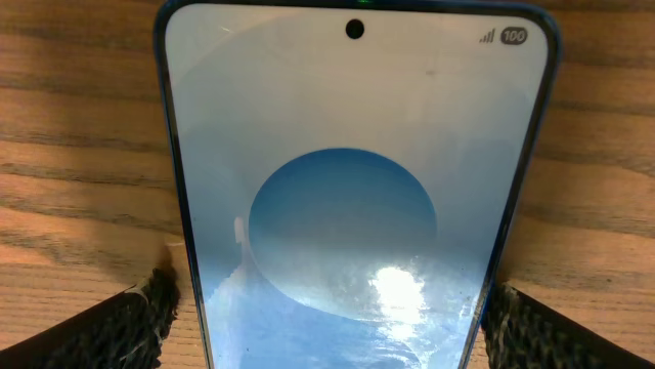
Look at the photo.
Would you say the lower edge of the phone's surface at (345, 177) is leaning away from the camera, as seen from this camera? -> yes
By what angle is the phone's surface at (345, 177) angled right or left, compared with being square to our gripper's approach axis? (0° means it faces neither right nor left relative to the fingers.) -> 1 deg left
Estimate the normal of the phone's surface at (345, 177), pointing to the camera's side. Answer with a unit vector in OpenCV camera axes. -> x=-0.03, y=0.40, z=-0.92
